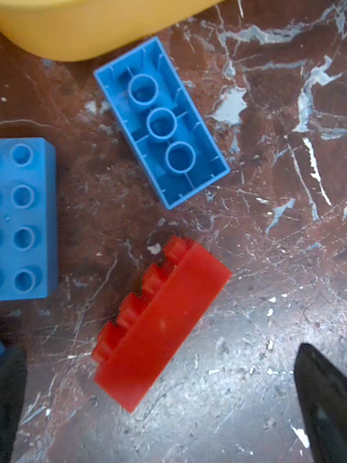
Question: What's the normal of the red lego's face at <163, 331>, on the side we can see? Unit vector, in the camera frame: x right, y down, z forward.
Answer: (0.10, 0.06, -0.99)

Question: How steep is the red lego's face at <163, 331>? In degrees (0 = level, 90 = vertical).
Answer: 1°

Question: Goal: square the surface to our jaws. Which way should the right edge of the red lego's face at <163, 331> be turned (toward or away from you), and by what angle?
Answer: turn it toward me by 3°

